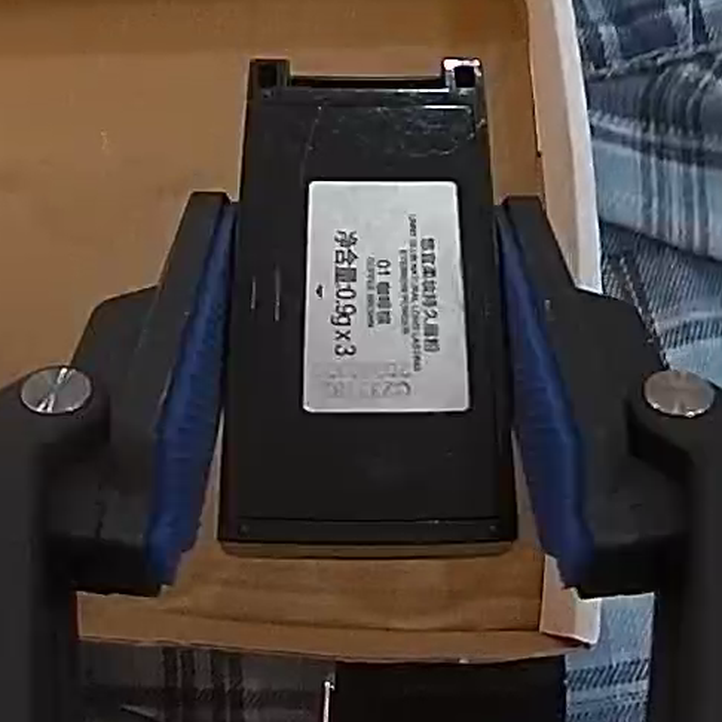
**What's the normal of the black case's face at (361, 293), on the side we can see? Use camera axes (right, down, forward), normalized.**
[-0.02, -0.29, -0.96]

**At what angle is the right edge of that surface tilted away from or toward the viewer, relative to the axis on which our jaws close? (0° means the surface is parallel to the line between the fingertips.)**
toward by 2 degrees

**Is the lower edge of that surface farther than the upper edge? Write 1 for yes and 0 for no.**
0

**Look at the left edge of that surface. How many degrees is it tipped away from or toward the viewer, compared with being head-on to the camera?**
away by 1 degree

